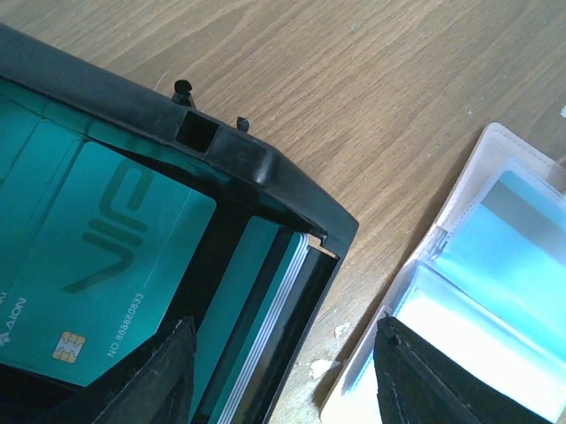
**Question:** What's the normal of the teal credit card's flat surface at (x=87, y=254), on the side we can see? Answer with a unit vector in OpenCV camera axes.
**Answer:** [0.14, 0.02, -0.99]

